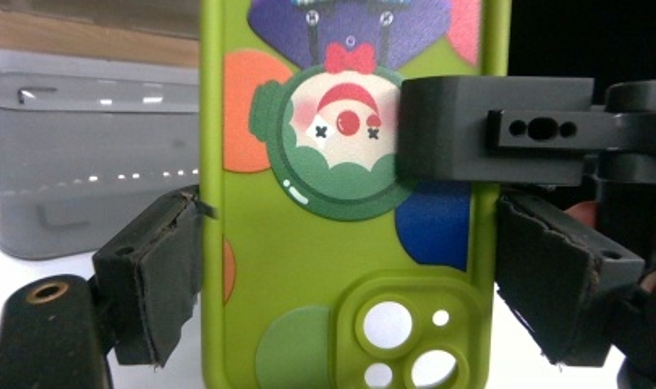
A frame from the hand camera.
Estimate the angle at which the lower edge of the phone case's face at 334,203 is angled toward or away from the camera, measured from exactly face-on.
8° away.

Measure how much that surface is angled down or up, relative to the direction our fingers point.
11° up.

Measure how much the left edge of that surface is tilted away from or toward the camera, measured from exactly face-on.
2° toward.

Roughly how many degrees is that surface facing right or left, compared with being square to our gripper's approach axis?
1° left.

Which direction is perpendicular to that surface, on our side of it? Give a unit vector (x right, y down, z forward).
[0.02, 0.11, -0.99]

